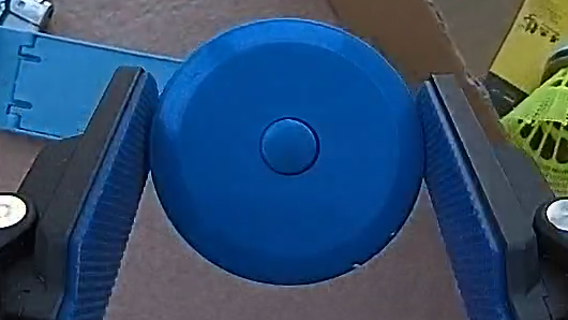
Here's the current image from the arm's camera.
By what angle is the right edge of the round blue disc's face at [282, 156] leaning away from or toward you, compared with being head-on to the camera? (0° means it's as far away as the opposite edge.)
4° away
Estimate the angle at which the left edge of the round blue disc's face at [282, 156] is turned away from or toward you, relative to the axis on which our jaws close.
3° toward
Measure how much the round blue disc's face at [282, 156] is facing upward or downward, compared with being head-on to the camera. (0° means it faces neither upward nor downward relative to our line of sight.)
6° up
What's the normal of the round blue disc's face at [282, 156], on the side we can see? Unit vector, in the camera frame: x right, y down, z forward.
x=0.07, y=-0.09, z=-0.99
